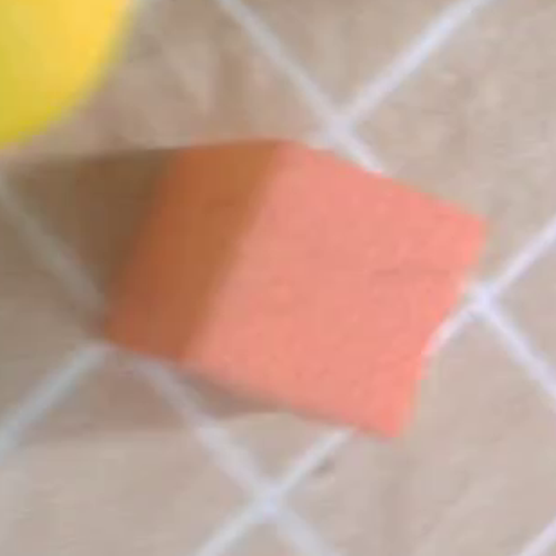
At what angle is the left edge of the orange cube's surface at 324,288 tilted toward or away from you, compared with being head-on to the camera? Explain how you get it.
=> Normal (right, down, forward): (0.43, 0.01, -0.90)
Result: Toward me by 27 deg
